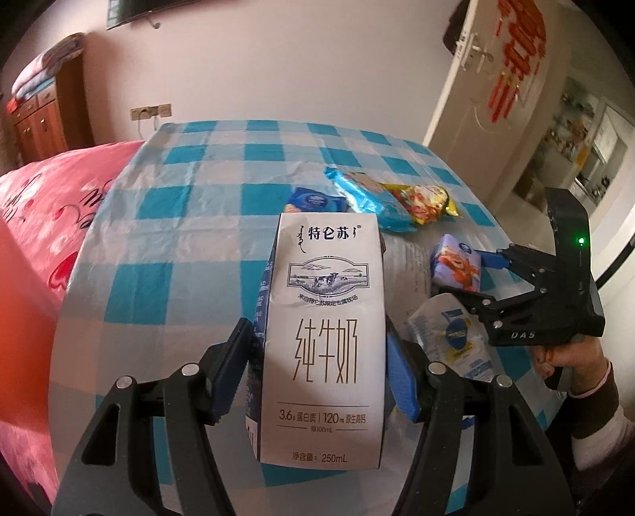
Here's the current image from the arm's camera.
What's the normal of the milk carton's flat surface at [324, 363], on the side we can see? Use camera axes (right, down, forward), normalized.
[-0.03, -0.50, -0.86]
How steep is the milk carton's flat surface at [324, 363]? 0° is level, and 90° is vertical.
17 degrees
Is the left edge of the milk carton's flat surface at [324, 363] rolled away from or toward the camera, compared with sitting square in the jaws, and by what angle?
3 degrees away
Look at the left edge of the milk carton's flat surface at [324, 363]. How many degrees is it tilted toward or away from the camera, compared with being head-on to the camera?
0 degrees
